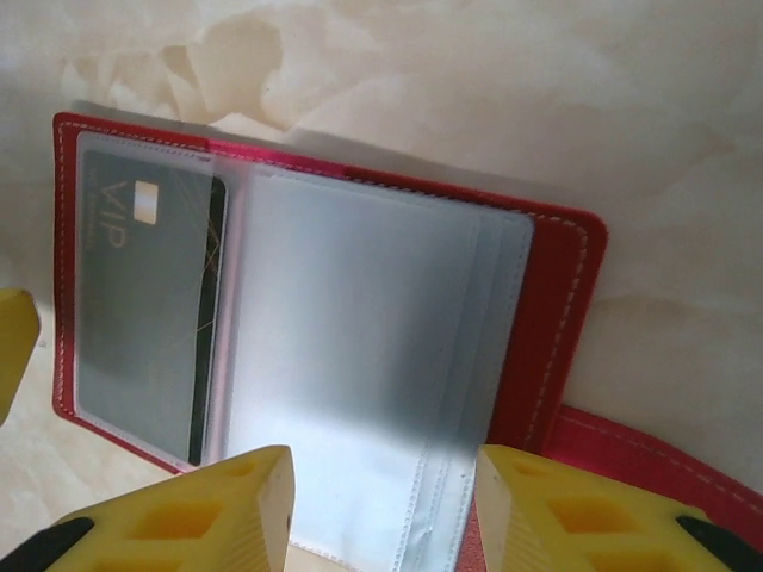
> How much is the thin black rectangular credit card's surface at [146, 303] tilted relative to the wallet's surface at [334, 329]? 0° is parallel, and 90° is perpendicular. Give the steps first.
Normal (right, down, forward): x=-0.40, y=0.14, z=-0.91
Other normal: x=-0.35, y=0.20, z=-0.92
Result: 4°
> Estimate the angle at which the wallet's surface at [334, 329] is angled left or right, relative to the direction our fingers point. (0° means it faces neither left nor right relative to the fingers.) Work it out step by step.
Normal (right, down, forward): x=-0.35, y=0.20, z=-0.92
Fingers: x=0.00, y=-0.42, z=0.91
Result: 21° left
